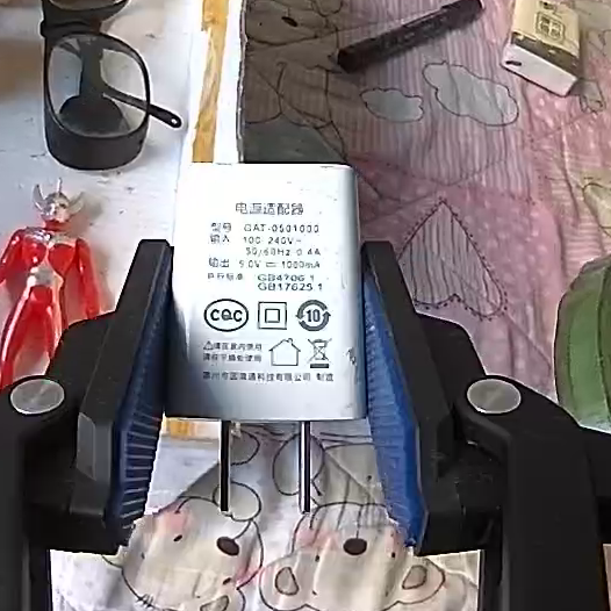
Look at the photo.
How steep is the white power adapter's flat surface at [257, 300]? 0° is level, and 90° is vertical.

23°

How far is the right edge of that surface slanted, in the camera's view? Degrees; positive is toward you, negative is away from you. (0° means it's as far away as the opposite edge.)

0

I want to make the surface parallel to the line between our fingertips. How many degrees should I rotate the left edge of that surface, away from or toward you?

turn it toward me by 1°

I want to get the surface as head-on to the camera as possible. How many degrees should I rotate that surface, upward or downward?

turn it downward by 7°

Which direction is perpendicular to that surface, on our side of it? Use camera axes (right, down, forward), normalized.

[0.06, -0.12, -0.99]

